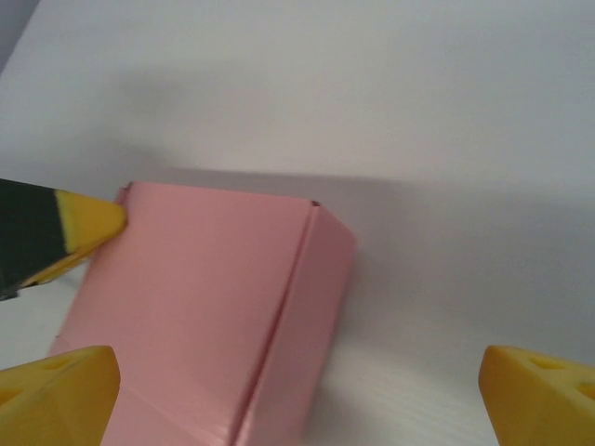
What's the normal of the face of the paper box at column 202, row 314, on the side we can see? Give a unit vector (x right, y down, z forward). (-0.51, -0.34, -0.79)
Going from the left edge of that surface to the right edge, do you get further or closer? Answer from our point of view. Closer.
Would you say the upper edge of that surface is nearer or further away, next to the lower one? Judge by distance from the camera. Further away.
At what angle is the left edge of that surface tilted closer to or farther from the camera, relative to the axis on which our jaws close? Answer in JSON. {"direction": "farther", "degrees": 30}
